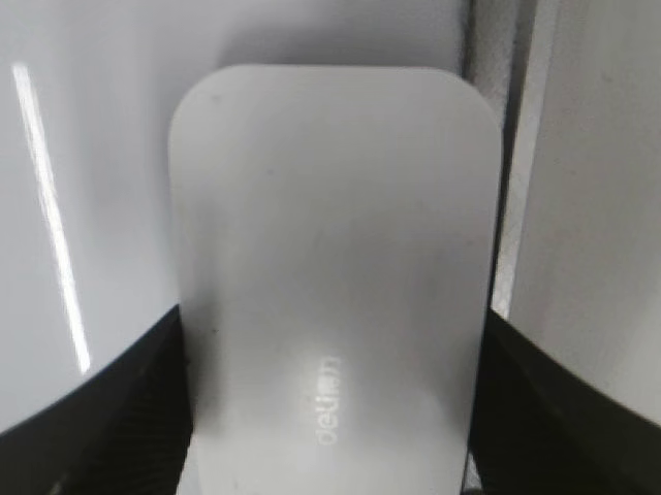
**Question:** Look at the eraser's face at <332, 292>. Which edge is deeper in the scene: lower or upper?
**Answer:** Lower.

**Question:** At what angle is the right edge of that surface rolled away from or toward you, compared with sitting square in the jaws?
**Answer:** Toward by 4 deg.

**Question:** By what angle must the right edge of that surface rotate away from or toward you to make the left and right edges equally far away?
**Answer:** Turn it away from me by 3 deg.

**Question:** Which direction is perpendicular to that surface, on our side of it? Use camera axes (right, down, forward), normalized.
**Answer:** x=-0.05, y=0.32, z=-0.95

